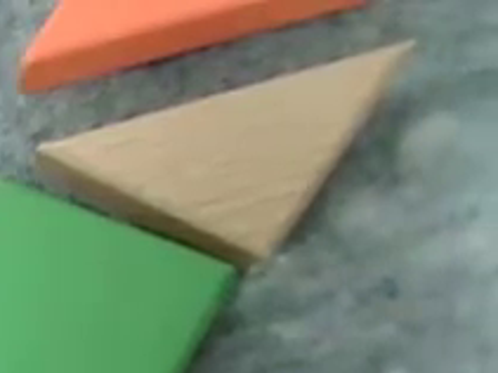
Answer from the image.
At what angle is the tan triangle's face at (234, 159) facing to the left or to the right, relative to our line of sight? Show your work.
Normal (right, down, forward): [0.15, -0.46, -0.87]
Result: 9° to the right

